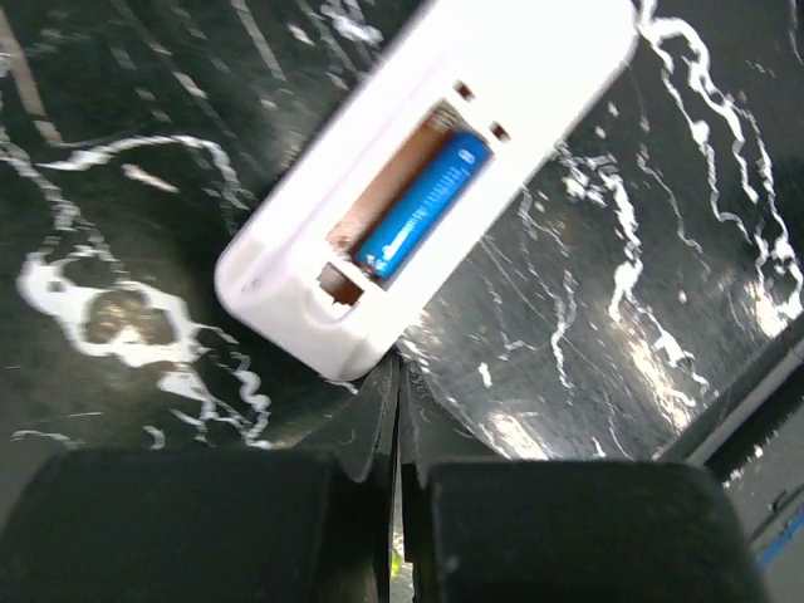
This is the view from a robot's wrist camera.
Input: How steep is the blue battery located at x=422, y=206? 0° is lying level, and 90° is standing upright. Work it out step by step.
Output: Ends: upper x=480, y=138; lower x=367, y=271
Axis, lower to upper (right, down, forward): [0.64, -0.77, 0.02]
Up: [0.33, 0.23, -0.92]
Result: 1 degree
